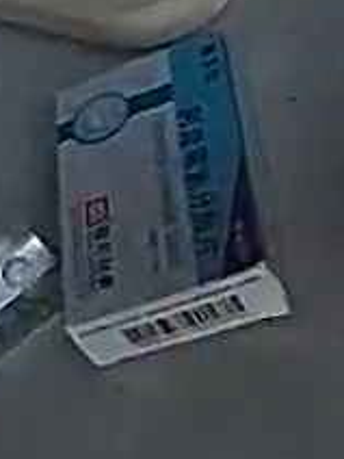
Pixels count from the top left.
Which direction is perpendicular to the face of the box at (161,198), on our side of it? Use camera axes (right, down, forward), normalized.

(-0.40, -0.56, -0.72)

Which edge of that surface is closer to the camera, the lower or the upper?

lower

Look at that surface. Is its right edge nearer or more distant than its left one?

nearer

